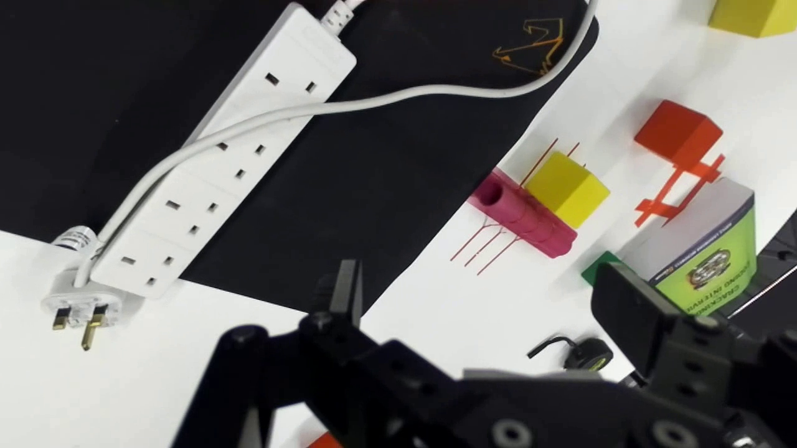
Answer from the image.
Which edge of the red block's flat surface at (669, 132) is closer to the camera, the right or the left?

right

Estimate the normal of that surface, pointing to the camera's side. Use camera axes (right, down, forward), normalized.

x=-0.77, y=-0.14, z=-0.62

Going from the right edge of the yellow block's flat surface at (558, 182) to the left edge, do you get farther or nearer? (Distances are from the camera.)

farther

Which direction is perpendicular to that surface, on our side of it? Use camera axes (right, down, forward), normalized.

x=-0.69, y=-0.31, z=-0.65

